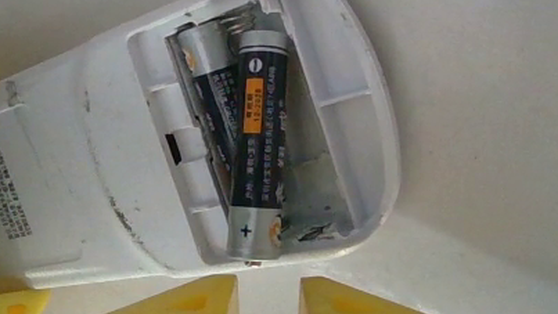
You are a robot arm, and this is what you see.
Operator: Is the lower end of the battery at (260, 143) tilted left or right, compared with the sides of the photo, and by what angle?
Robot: left by 3°
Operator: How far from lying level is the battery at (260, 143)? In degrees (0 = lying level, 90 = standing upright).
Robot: 11°
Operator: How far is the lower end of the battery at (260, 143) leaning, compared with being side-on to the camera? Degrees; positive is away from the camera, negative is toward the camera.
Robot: 6
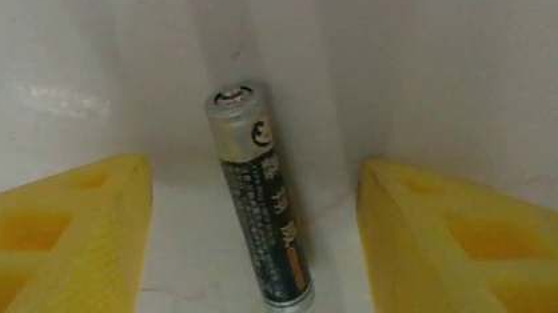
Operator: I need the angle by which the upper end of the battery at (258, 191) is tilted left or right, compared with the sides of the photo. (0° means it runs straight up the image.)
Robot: left by 16°
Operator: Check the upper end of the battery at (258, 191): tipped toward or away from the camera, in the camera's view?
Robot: toward
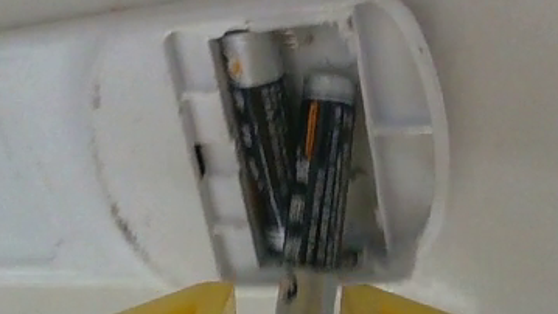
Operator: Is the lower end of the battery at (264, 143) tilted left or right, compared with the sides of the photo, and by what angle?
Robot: right by 4°
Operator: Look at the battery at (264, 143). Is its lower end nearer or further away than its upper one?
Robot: further away
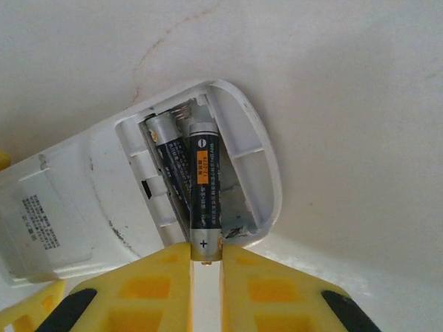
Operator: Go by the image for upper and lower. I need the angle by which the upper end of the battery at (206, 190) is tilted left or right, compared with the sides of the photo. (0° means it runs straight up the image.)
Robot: left by 2°
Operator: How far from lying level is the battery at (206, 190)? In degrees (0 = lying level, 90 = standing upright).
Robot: 18°
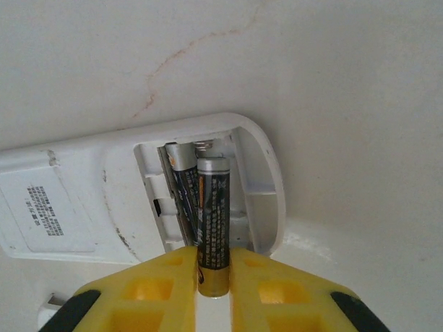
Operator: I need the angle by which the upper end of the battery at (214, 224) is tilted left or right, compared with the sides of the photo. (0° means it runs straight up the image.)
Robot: right by 1°
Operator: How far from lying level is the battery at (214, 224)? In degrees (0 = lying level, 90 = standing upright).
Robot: 12°
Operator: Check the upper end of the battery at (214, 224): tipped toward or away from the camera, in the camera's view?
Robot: toward
